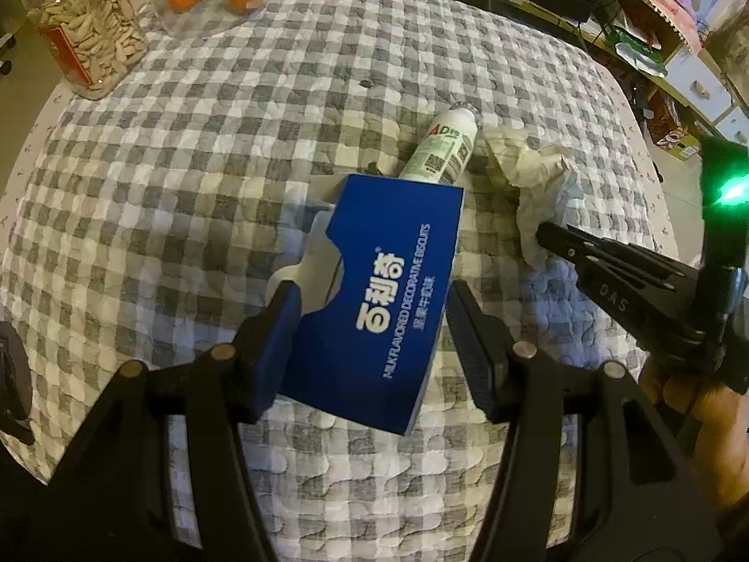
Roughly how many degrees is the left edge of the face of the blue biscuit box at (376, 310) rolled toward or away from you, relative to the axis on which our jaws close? Away by 11 deg
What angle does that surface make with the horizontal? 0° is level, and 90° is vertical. 22 deg
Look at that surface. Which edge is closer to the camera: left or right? Right
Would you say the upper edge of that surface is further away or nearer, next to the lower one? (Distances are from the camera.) Further away
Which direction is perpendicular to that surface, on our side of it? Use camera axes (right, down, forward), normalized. [-0.17, -0.35, -0.92]
